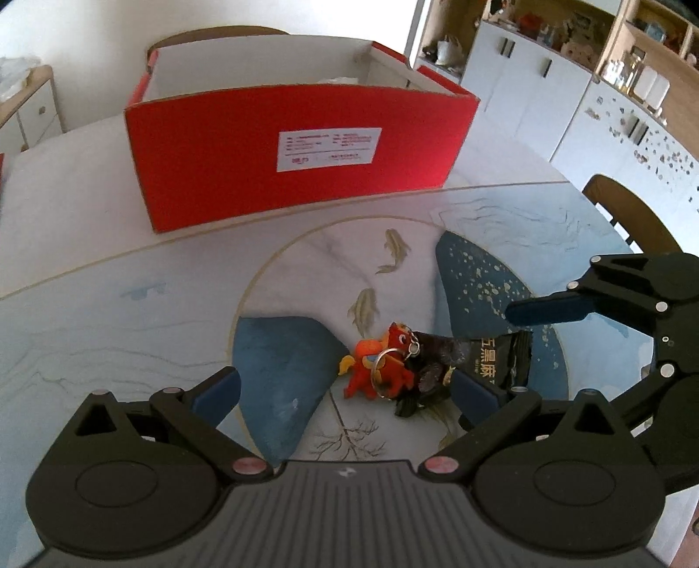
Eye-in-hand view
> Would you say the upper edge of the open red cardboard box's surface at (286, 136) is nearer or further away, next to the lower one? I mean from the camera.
nearer
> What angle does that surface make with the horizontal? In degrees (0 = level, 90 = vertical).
87 degrees
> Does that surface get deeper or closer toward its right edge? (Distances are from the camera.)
deeper
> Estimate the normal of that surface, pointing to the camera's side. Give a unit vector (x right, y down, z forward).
x=0.39, y=0.80, z=-0.46
